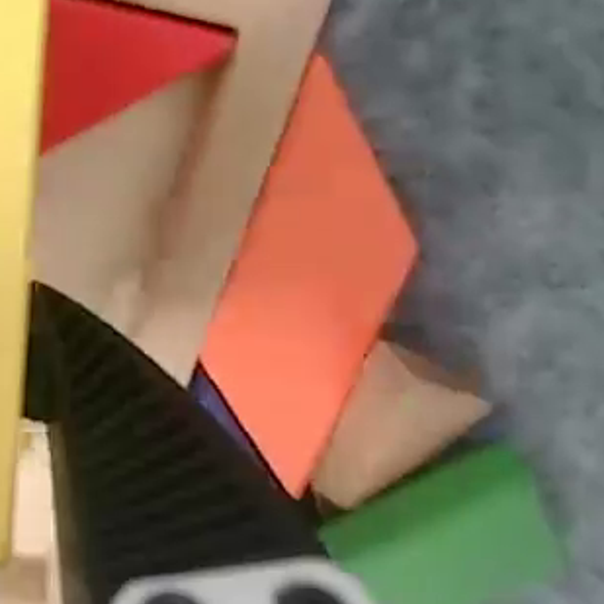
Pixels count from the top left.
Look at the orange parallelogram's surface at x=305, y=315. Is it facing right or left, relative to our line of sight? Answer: right
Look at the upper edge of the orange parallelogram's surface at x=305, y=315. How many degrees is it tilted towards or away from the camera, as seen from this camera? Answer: 34° towards
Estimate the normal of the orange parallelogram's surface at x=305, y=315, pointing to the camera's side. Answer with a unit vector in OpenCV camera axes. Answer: (0.21, 0.54, -0.82)
